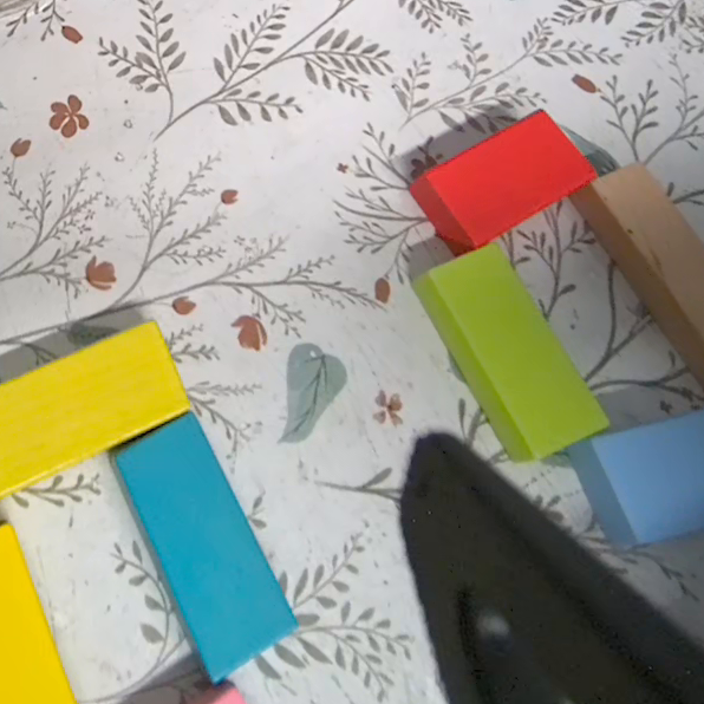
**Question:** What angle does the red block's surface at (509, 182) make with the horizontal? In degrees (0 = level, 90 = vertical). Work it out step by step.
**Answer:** Normal (right, down, forward): x=0.35, y=-0.18, z=-0.92
Up: x=0.35, y=-0.20, z=-0.91
Result: 1 deg

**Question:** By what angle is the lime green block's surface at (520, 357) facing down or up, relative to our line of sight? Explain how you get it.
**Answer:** Normal (right, down, forward): x=0.34, y=-0.19, z=-0.92
Result: up by 14 deg

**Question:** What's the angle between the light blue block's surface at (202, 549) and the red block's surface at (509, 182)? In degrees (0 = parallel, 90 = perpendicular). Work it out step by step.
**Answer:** Normal (right, down, forward): x=0.35, y=-0.20, z=-0.92
Other normal: x=0.35, y=-0.18, z=-0.92
Result: 1 deg

